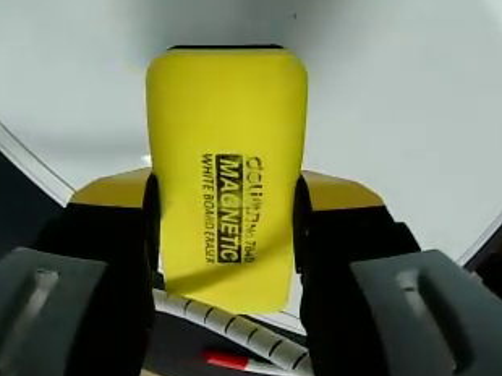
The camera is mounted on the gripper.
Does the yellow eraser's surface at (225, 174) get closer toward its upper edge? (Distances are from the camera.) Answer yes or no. Yes.
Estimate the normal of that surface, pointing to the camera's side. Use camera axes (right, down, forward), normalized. [0.05, 0.44, -0.90]
